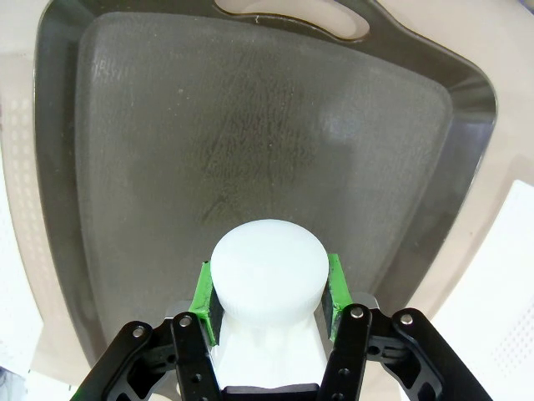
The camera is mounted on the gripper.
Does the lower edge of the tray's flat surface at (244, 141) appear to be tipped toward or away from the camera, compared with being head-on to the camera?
away from the camera
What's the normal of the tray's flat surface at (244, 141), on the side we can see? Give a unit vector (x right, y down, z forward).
(0.05, 0.47, -0.88)
